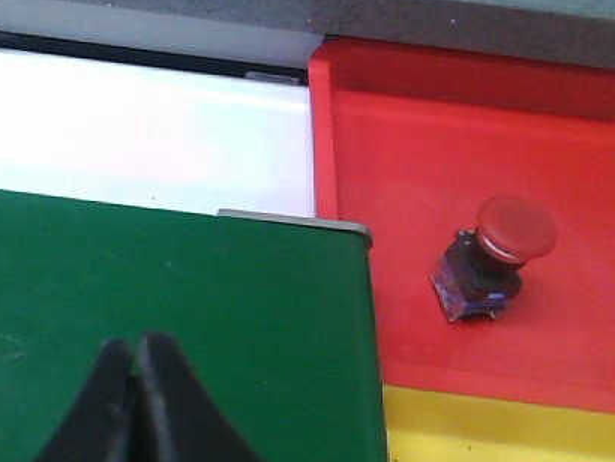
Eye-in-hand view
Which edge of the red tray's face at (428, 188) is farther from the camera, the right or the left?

The right edge

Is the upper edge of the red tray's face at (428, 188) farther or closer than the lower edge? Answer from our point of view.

Farther

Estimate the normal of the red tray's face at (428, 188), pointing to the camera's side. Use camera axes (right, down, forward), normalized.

[0.24, -0.57, -0.79]

